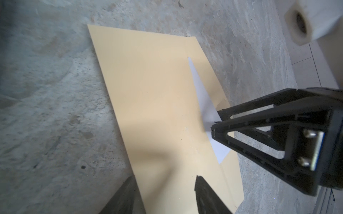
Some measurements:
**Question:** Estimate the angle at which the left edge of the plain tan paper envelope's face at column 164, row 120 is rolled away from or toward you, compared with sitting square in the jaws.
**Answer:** 30° toward me

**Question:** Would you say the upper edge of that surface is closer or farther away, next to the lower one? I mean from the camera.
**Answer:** farther away

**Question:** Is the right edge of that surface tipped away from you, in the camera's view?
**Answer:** yes

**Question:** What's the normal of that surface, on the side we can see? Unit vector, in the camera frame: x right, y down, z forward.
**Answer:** x=0.55, y=-0.21, z=-0.81

